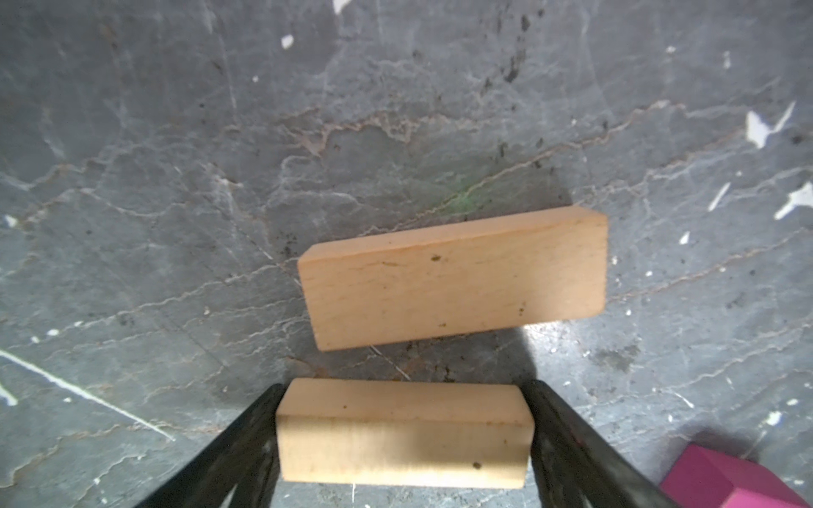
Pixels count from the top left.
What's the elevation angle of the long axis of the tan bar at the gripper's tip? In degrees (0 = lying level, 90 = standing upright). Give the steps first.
Ends: right (537, 441); left (272, 430)
Axis, left to right (right, down, forward): [1.00, 0.01, -0.06]
Up: [-0.01, 0.31, -0.95]
Result: 3°
